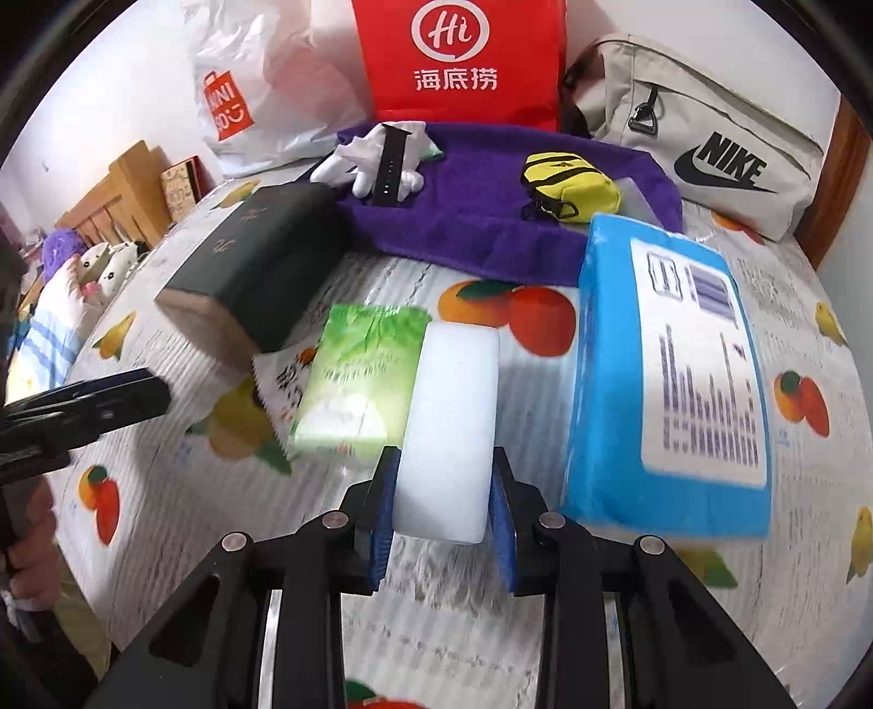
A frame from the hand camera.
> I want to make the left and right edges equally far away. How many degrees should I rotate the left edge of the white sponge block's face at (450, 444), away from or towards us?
0 deg
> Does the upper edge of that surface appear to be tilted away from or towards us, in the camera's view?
Away from us
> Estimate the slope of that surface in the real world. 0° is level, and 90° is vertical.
3 deg
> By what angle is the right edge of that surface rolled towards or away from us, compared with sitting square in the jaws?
Towards us by 1 deg
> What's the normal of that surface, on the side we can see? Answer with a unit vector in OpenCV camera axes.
[-0.03, -0.57, -0.82]
